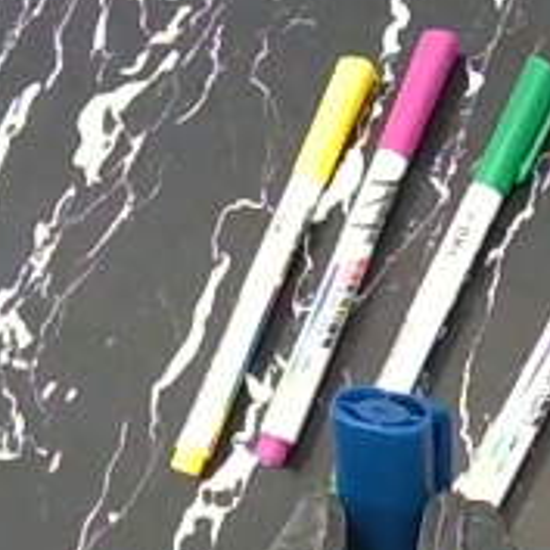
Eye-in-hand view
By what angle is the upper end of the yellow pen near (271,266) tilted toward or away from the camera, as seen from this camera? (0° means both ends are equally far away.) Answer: Away from the camera by 10 degrees
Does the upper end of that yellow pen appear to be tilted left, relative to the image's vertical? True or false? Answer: False
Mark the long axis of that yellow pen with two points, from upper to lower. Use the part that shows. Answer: (362,57) and (182,472)
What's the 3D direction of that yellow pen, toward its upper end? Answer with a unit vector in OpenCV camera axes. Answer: (0.39, -0.90, 0.17)
